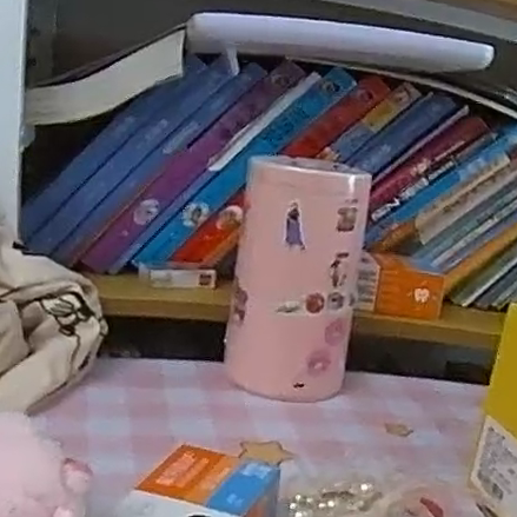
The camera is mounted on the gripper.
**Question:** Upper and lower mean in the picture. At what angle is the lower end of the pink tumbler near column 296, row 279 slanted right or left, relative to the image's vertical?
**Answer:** 6° left

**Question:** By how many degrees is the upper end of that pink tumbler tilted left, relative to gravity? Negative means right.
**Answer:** 1

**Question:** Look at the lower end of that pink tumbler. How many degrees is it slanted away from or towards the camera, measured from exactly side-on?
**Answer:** 13° away

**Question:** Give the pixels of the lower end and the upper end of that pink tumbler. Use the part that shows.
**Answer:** column 283, row 399 and column 309, row 159

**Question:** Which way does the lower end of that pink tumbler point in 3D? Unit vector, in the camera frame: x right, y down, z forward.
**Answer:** (-0.09, 0.98, 0.20)

